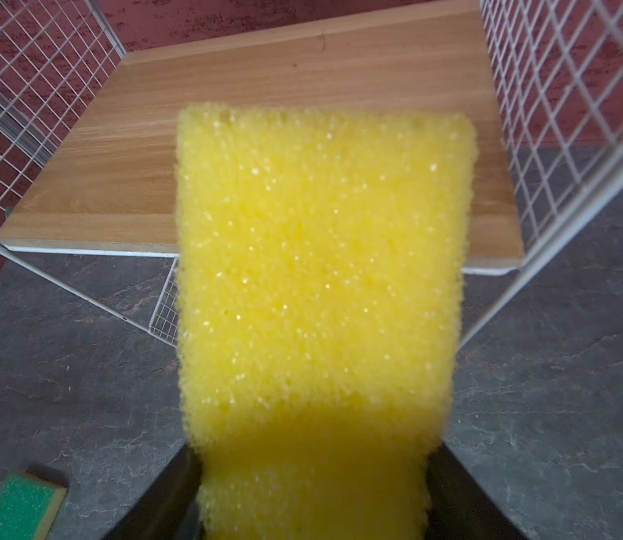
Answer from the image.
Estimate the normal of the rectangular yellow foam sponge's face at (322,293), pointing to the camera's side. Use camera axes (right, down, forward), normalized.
(-0.01, 0.16, -0.99)
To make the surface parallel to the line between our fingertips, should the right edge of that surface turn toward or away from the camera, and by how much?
Turn it 2° away from the camera
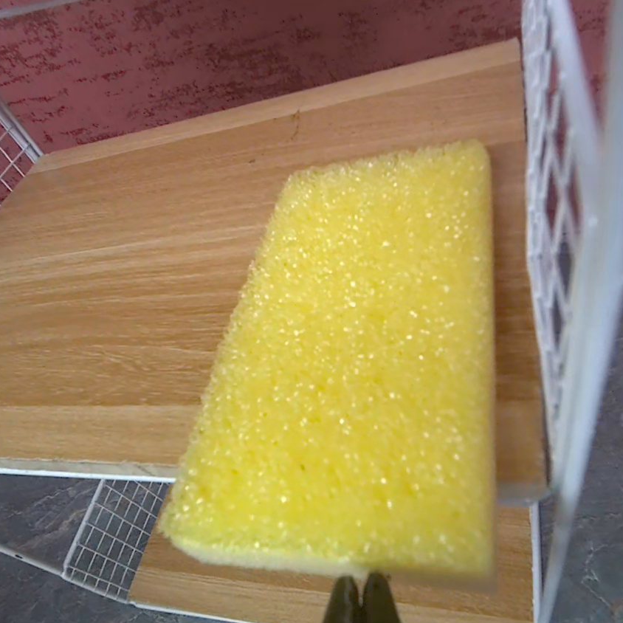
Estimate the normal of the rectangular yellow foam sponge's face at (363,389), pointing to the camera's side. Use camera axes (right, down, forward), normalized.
(-0.32, -0.61, -0.72)
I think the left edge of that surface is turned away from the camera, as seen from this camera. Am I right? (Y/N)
Y
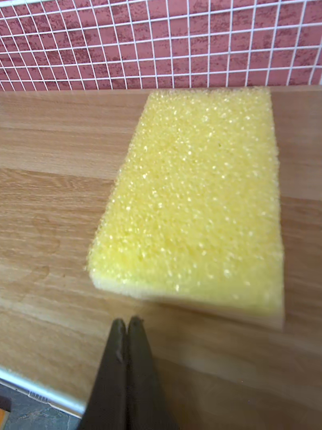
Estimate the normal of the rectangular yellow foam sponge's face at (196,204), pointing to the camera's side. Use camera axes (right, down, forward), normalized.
(-0.06, -0.57, -0.82)
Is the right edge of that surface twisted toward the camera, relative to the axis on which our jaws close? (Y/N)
Y
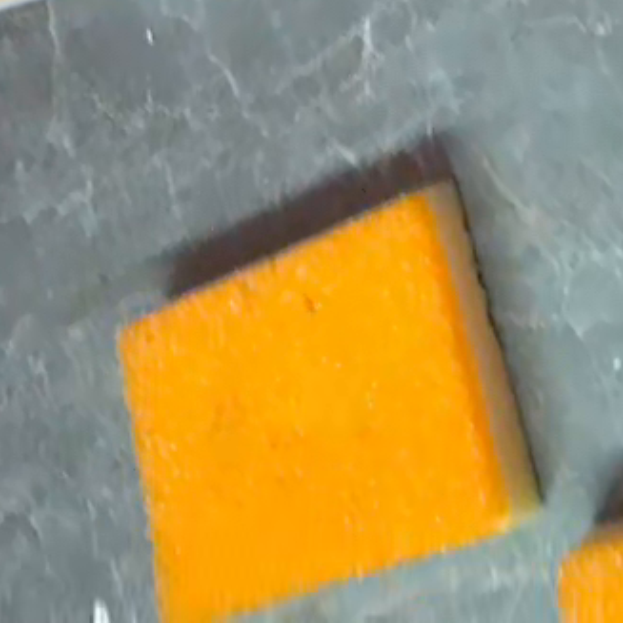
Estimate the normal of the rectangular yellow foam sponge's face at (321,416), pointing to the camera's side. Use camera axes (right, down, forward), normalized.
(-0.65, 0.19, -0.73)
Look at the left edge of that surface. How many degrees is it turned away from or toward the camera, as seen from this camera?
42° away
